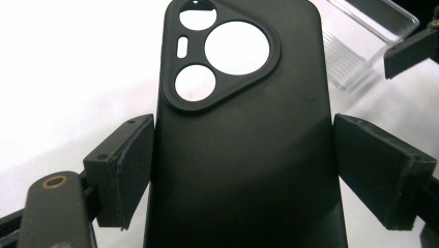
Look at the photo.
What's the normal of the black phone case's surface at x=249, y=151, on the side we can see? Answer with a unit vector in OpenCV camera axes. x=-0.05, y=-0.24, z=-0.97
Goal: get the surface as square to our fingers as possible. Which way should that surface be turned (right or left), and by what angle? turn it right by 3°
